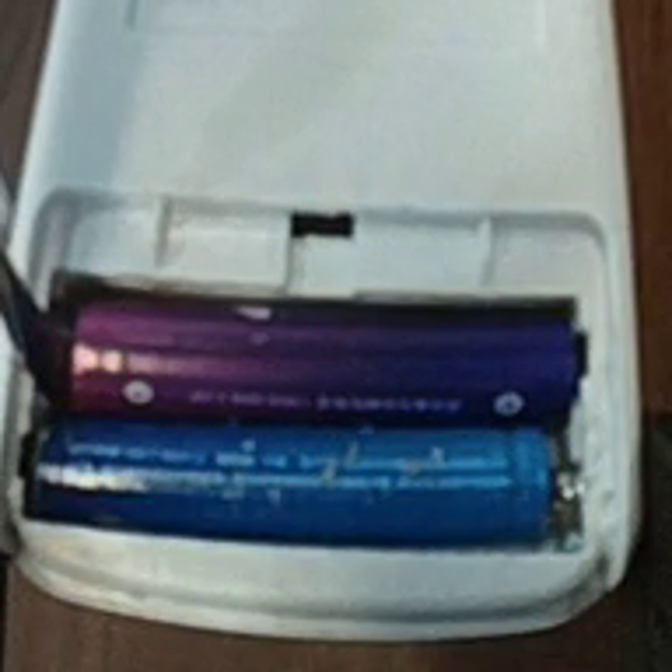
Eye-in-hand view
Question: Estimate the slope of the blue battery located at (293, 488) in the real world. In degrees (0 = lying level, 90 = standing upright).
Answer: 38°.

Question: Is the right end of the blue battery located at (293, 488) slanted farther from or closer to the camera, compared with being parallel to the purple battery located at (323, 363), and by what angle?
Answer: 0°.

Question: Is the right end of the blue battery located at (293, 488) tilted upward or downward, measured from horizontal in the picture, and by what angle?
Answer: 1° down.

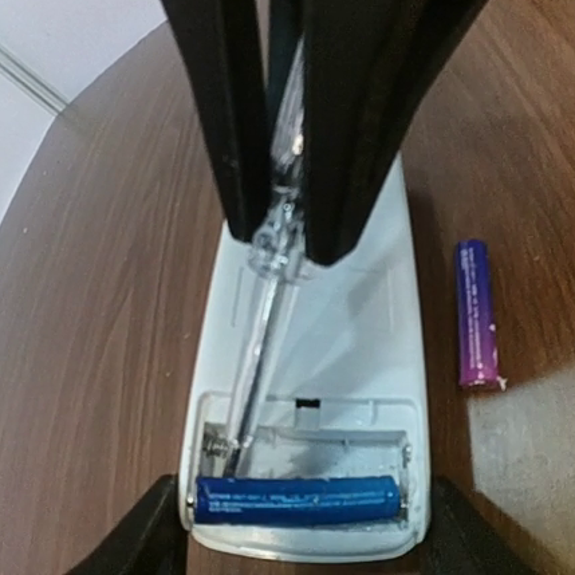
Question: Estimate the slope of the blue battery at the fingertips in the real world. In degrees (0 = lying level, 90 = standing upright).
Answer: 41°.

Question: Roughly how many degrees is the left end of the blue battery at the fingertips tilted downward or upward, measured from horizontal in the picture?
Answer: 1° down.

